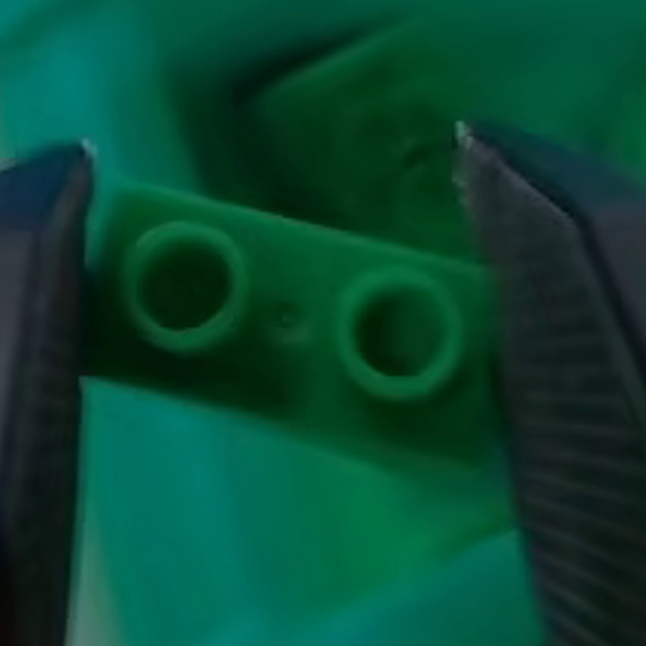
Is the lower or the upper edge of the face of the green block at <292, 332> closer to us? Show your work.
Normal (right, down, forward): x=0.00, y=0.18, z=-0.98
Result: the upper edge
